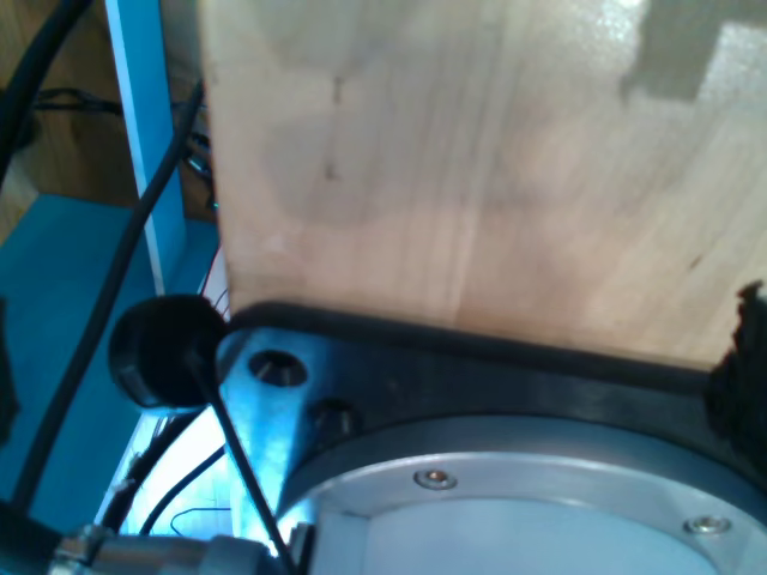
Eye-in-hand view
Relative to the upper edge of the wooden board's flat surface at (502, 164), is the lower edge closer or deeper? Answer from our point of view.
Deeper.
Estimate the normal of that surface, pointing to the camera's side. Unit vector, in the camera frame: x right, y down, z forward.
[-0.13, 0.70, -0.70]
